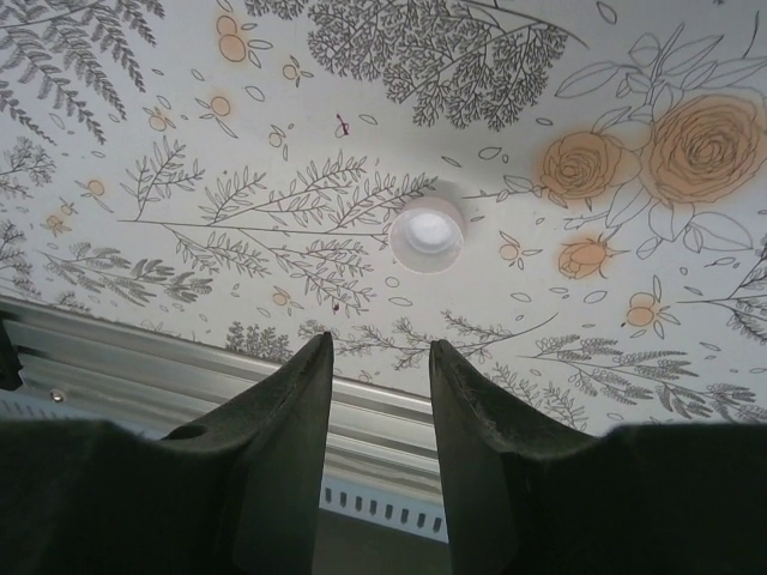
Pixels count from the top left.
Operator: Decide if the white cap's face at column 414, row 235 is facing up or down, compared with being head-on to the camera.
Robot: Down.
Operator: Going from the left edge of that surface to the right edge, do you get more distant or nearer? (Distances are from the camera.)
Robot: Nearer.
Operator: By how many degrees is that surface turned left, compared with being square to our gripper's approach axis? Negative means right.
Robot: 17
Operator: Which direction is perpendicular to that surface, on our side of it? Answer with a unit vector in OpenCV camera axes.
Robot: (-0.26, 0.33, -0.91)
